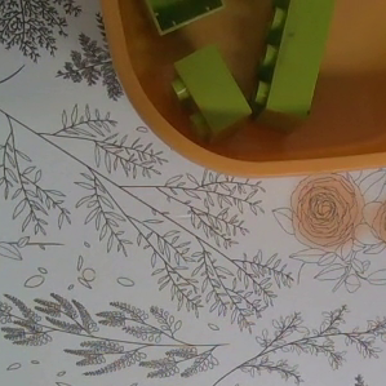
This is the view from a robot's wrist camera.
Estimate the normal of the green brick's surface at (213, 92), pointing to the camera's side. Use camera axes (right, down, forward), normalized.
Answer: x=0.04, y=-0.08, z=-1.00
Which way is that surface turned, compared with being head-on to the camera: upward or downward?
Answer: Up.
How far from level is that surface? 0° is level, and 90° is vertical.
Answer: 2°.
